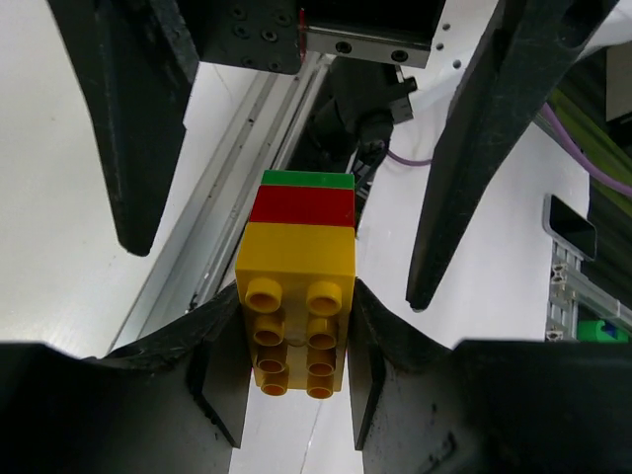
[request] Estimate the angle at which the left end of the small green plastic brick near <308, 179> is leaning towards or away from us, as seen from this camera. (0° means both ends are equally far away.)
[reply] away from us by 3 degrees
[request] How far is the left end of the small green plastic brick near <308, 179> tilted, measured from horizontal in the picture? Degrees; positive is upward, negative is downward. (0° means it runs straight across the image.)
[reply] 3
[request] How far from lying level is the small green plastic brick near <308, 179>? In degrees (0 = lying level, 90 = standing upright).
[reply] 28 degrees
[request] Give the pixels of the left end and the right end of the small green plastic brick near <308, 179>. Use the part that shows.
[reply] <262, 176> and <354, 182>
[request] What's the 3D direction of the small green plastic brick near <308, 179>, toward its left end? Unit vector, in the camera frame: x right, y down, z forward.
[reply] [-1.00, -0.06, 0.02]
